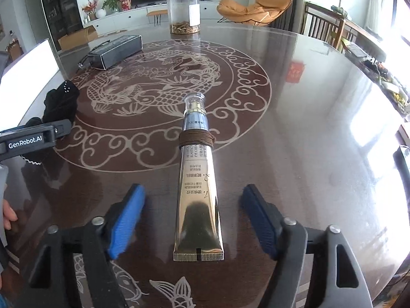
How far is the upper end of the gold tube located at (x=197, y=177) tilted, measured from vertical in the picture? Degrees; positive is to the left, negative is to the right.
1

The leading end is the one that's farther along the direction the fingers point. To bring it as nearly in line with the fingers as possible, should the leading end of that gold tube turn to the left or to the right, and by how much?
0 degrees

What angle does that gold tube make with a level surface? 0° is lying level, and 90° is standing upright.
1 degree

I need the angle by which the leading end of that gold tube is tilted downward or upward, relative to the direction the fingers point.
36 degrees up

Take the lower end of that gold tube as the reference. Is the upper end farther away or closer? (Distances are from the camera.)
farther away

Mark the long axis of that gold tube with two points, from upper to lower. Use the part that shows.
(x=194, y=92) and (x=198, y=262)

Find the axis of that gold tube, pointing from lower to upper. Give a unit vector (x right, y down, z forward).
[-0.05, -0.81, 0.58]

